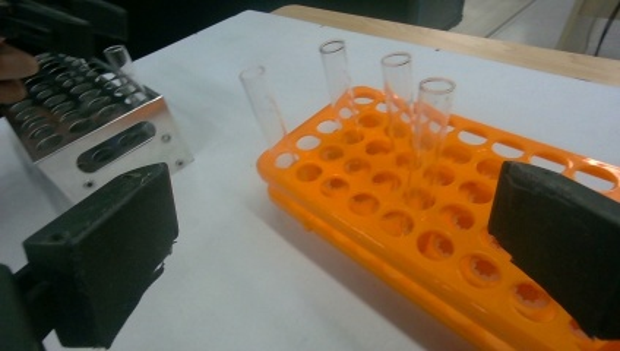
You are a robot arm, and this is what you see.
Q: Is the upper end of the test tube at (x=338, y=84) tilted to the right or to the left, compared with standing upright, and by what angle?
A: to the left by 6°
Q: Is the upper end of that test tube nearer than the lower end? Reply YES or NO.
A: YES
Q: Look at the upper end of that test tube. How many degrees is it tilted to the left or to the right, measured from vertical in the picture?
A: to the left by 11°
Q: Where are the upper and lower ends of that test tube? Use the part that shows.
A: (x=330, y=40) and (x=347, y=125)
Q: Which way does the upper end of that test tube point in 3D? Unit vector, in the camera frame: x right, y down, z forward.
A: (-0.23, -0.65, -0.72)
